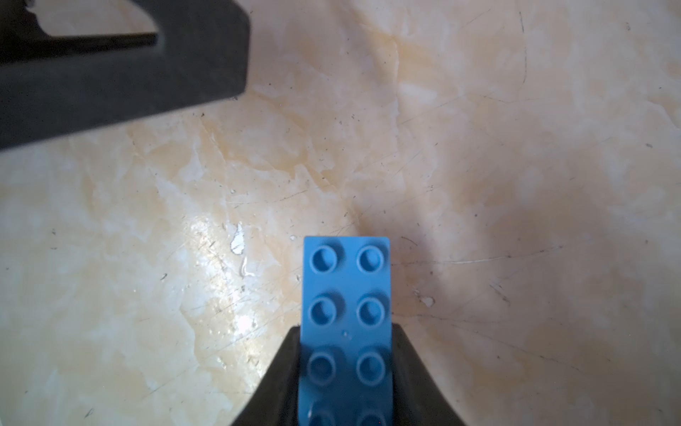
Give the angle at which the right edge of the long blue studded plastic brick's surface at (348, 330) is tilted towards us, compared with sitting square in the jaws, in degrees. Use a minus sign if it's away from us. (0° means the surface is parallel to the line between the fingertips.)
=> 0
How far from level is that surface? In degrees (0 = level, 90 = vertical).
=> 7°.
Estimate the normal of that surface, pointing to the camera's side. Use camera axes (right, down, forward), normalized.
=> (-0.02, -0.21, -0.98)
